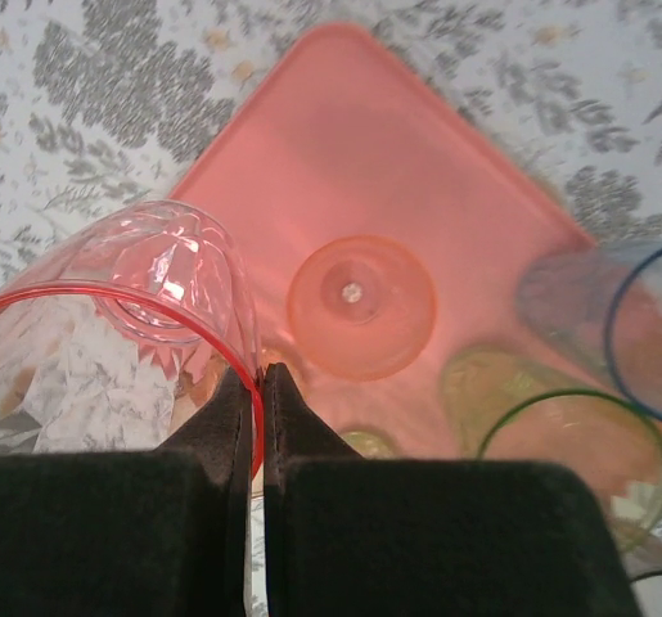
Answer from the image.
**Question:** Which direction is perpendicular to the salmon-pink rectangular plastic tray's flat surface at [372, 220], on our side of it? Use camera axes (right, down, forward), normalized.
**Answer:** (0.01, 0.14, -0.99)

